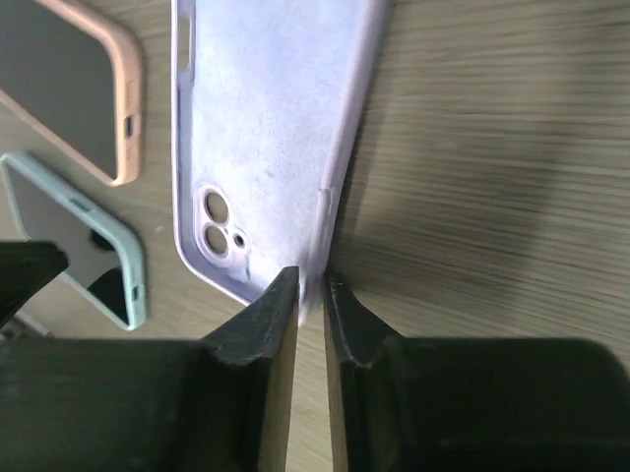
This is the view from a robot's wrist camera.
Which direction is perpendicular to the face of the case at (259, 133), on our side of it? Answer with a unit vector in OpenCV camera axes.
x=-0.56, y=0.31, z=-0.77
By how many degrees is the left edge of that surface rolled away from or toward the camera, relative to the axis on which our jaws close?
34 degrees away
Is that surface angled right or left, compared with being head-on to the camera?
Left
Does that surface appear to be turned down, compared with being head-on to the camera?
Yes
